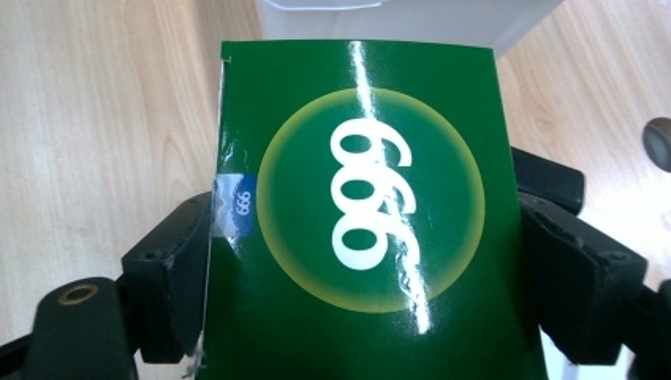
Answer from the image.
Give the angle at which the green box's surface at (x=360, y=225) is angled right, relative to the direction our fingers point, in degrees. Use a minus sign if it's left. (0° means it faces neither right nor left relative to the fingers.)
3
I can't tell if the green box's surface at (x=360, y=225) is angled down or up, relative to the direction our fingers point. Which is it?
up
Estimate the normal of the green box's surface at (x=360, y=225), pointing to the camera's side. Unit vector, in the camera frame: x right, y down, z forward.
x=0.05, y=-0.20, z=-0.98
